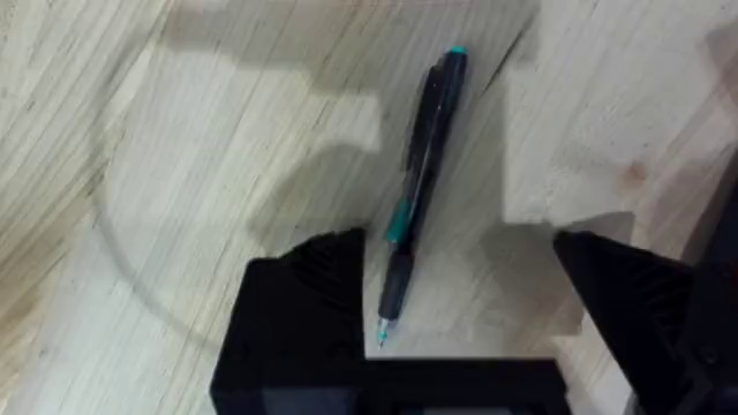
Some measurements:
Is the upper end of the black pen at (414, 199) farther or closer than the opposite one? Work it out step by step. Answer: Ends: upper (450, 45); lower (380, 347)
Axis, lower to upper (right, down, forward): x=0.19, y=-0.95, z=-0.23
Result: closer
